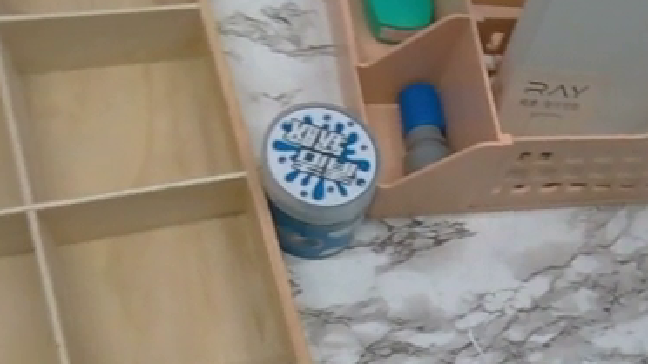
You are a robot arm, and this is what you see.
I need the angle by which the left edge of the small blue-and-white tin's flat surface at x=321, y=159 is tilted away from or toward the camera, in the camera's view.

toward the camera by 8°

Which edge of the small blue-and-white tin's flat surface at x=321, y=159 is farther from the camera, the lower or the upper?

the upper edge

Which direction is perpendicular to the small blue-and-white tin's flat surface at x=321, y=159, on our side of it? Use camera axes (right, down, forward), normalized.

x=0.12, y=-0.45, z=-0.88

